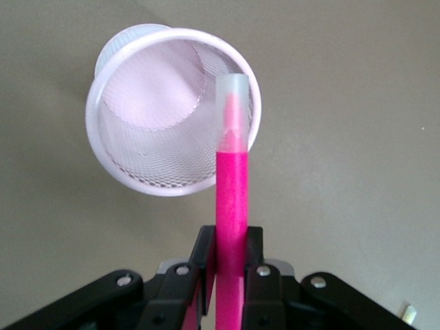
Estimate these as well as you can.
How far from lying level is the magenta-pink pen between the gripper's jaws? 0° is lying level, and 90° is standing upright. 24 degrees.
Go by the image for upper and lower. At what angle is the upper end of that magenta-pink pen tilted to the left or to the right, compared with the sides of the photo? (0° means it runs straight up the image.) Right by 1 degree.
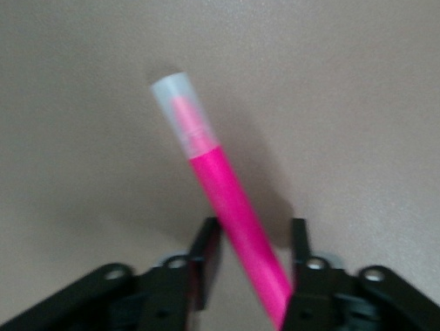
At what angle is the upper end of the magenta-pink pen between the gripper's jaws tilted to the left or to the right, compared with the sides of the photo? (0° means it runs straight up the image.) Left by 28 degrees.
